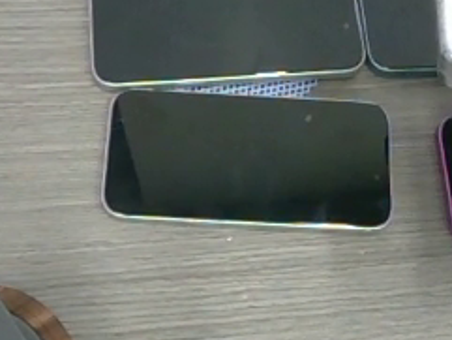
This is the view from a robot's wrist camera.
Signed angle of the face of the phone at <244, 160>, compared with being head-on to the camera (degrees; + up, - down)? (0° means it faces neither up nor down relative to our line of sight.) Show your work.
Normal (right, down, forward): x=0.05, y=-0.31, z=-0.95
Result: 19
